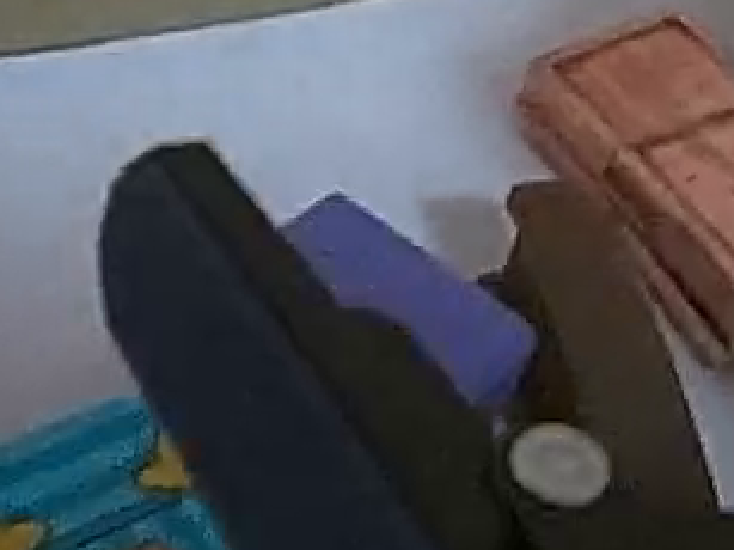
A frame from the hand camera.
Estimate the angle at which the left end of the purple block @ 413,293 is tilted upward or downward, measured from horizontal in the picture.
36° up
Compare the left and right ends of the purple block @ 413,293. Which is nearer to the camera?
right
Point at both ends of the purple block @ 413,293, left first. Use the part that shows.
296,207 and 528,378
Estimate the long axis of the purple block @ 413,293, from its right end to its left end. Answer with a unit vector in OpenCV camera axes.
[-0.77, -0.56, 0.31]
